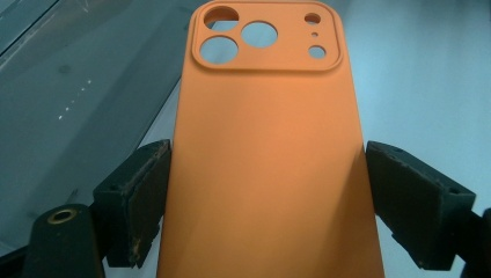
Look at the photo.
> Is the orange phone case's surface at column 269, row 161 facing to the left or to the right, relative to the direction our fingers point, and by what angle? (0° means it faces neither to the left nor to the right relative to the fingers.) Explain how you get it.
Normal (right, down, forward): [0.01, -0.36, -0.93]
Fingers: [0.00, -0.30, 0.95]
Result: To the right by 1°
